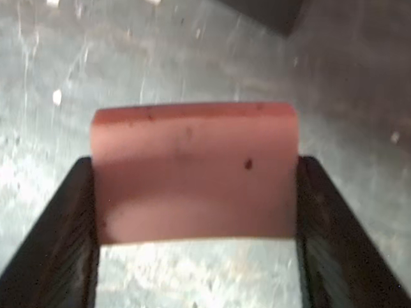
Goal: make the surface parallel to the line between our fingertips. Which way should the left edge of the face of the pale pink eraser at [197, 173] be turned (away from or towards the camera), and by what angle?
Turn it 1° away from the camera.

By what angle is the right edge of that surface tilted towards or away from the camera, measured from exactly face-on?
1° away.

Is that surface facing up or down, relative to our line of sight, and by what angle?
27° down.

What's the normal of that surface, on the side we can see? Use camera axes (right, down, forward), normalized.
x=0.03, y=0.43, z=-0.90

